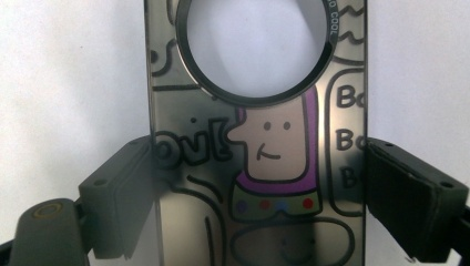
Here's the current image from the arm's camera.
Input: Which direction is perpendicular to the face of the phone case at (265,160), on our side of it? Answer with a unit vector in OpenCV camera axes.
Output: (-0.04, 0.10, -0.99)
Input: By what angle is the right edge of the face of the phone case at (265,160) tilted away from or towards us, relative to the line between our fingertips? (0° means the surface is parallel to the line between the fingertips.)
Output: towards by 3°
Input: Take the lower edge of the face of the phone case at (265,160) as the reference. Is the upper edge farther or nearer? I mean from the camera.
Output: nearer
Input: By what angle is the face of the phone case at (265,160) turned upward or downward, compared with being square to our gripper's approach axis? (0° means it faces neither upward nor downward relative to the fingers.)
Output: up by 12°
